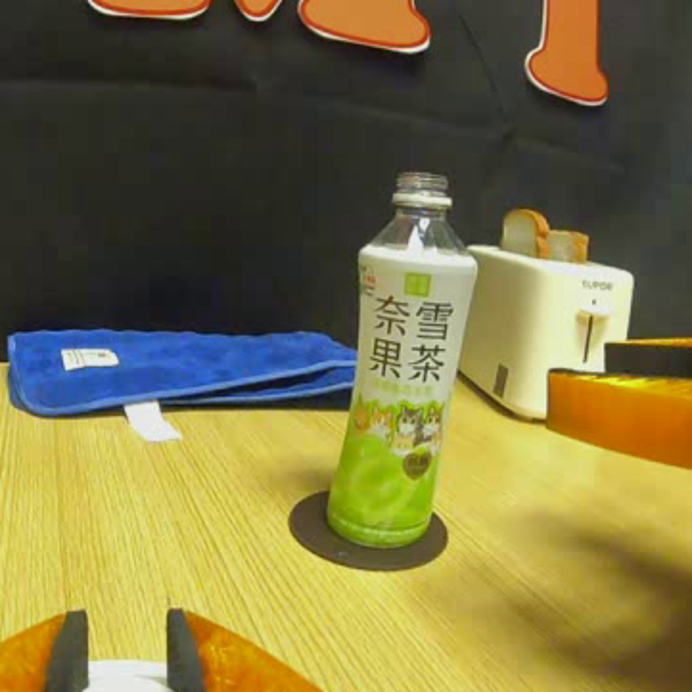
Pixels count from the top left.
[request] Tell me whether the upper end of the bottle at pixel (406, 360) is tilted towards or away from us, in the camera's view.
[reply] towards
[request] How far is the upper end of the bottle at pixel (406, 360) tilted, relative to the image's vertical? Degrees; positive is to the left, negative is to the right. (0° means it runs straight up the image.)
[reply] -8
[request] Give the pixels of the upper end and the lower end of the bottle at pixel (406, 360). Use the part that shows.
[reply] (420, 172) and (370, 546)
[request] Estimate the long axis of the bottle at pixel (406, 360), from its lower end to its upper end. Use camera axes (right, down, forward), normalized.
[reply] [0.09, -0.97, -0.24]
